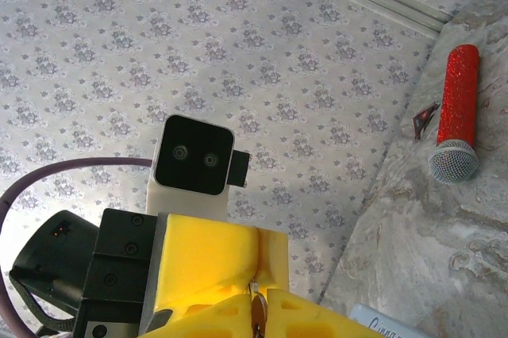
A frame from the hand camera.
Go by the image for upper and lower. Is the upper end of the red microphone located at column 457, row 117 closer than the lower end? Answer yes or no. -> No.
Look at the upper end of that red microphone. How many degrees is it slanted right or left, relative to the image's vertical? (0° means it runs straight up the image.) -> 6 degrees right.
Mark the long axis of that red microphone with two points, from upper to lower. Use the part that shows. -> column 464, row 44 and column 451, row 184
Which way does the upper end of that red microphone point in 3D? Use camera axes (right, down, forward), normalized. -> (0.37, -0.78, 0.50)
